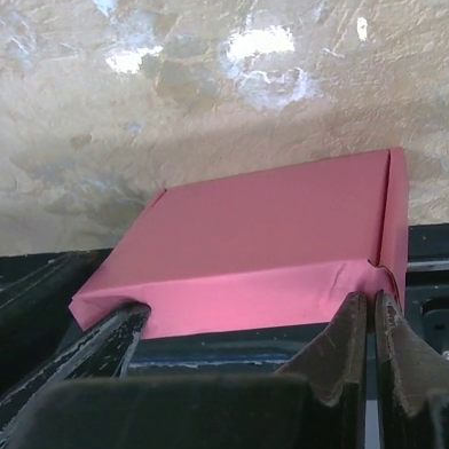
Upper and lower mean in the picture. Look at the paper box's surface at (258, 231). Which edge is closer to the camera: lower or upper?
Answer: The lower edge.
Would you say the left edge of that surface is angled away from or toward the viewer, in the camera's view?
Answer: Away.
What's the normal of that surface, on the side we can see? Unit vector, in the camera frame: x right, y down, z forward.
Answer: x=-0.39, y=-0.80, z=-0.46
